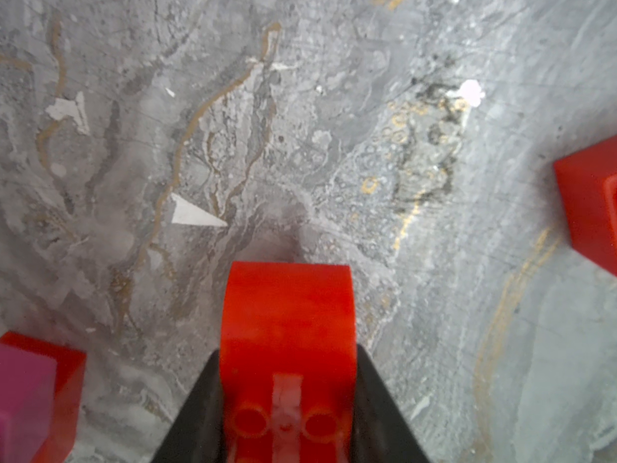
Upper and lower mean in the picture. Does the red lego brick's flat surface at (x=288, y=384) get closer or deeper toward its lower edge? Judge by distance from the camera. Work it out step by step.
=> Normal (right, down, forward): (0.00, 0.13, -0.99)
Result: Deeper.
